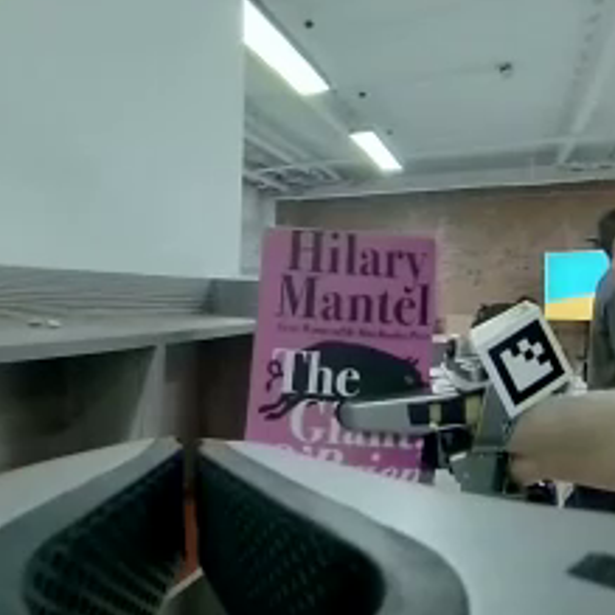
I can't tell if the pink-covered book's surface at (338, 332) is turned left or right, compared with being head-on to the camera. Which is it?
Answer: right
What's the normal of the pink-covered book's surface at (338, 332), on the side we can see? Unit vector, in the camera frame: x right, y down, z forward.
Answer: [0.15, -0.02, -0.99]
